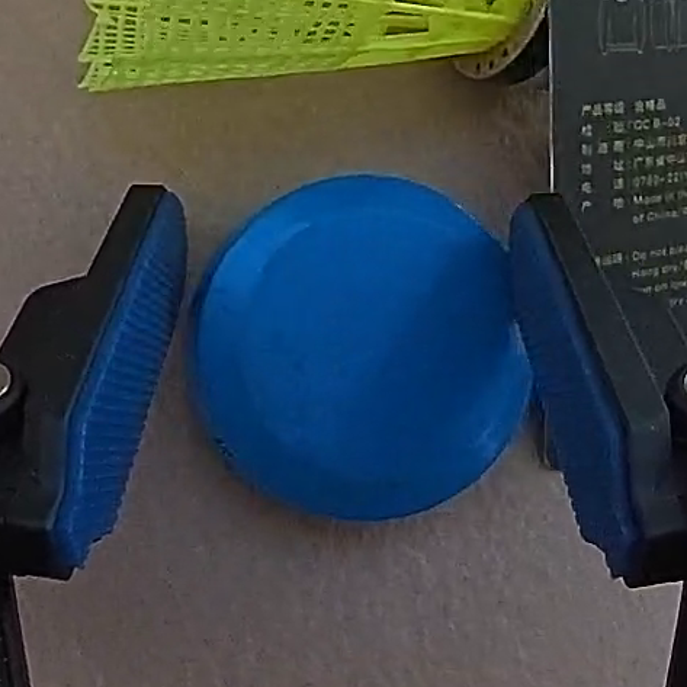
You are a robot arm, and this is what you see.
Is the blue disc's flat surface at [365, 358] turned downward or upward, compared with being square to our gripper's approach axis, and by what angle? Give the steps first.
Normal (right, down, forward): x=0.14, y=-0.01, z=-0.99
Fingers: x=-0.01, y=-0.63, z=0.78
Result: upward by 40°
